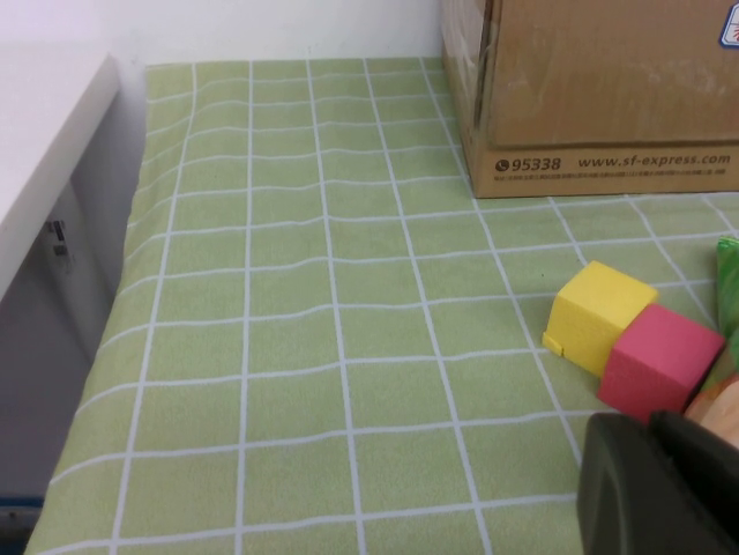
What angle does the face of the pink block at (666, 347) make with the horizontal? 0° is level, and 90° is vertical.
3°

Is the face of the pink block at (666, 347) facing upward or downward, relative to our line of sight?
up

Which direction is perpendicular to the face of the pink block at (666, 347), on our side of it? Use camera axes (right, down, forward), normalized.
(-0.06, -0.74, -0.67)

